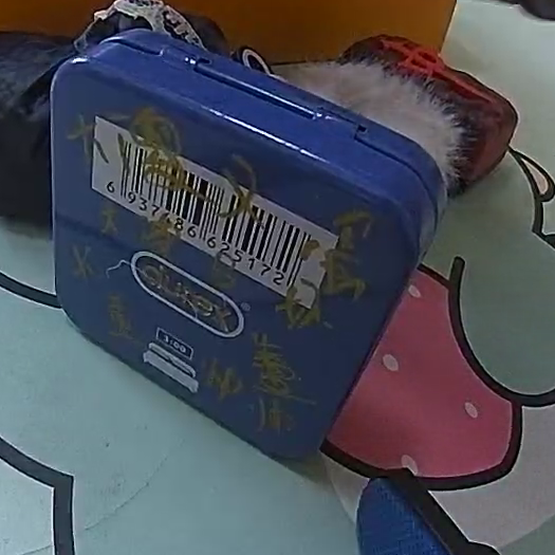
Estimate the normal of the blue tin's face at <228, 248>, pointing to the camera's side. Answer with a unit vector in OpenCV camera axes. (-0.44, 0.53, -0.73)
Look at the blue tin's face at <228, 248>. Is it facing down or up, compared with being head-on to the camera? Down.
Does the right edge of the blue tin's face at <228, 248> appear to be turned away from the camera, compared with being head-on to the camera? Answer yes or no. No.
